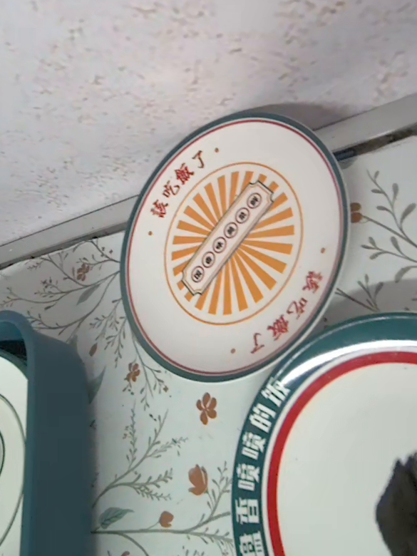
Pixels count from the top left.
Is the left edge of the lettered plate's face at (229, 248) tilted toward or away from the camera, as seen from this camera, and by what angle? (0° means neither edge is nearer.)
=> away by 32°
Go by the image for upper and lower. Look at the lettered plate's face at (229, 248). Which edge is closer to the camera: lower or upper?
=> lower
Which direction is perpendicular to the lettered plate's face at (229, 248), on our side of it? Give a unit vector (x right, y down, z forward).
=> x=-0.54, y=-0.26, z=-0.80
